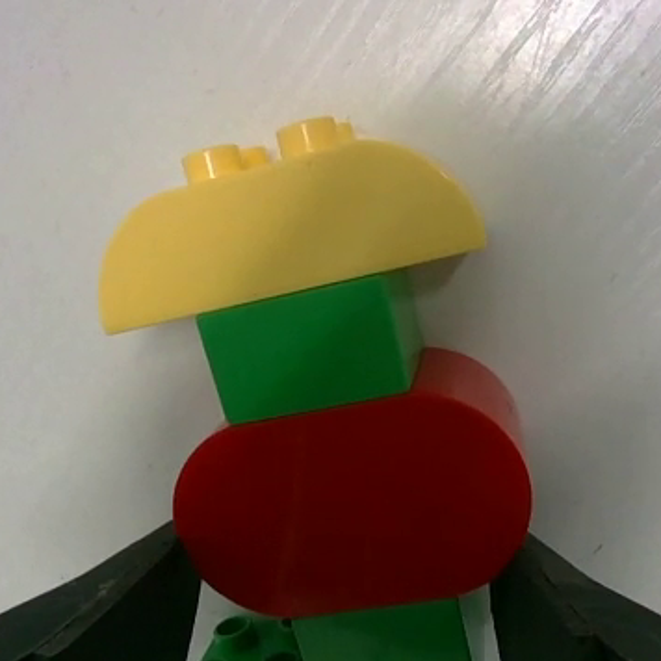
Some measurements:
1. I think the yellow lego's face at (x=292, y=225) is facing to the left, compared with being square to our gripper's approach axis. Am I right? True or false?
True.
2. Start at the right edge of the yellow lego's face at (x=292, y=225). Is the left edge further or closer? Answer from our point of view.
Further.
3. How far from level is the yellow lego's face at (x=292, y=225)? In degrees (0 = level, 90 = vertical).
4°.
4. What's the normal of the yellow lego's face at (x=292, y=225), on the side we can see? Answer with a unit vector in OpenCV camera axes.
[-0.18, 0.15, -0.97]
